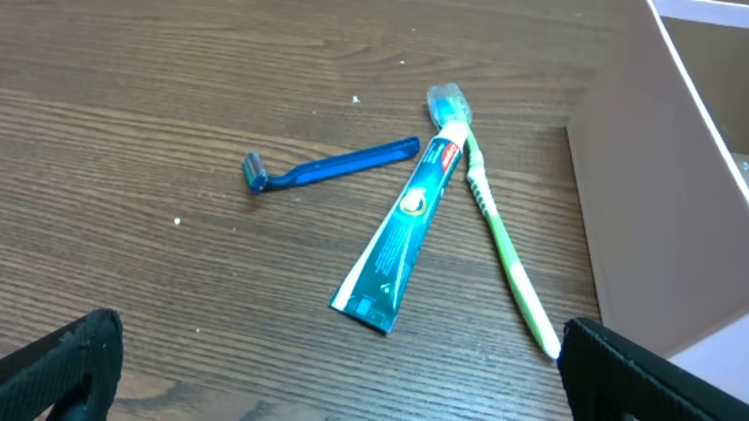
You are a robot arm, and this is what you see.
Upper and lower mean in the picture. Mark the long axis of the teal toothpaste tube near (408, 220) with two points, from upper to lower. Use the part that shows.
(459, 121) and (356, 321)

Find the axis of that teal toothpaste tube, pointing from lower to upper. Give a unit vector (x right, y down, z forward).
[0.44, -0.77, 0.46]

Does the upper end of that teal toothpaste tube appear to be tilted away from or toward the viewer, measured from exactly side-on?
away

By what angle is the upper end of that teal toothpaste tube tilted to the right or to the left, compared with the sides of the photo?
right by 27 degrees

